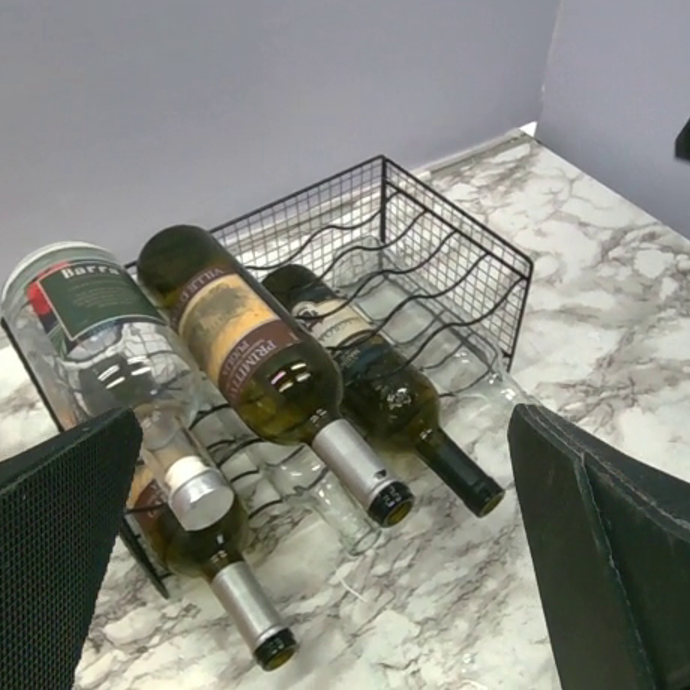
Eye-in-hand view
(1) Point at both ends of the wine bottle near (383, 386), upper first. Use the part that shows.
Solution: (282, 263) and (487, 513)
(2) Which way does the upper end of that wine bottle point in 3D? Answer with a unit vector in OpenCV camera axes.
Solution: x=-0.57, y=-0.70, z=0.42
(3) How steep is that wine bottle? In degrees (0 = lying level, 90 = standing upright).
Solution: 9 deg
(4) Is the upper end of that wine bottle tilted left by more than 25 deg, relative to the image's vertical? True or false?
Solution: True
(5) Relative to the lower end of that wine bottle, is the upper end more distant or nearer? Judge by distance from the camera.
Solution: More distant
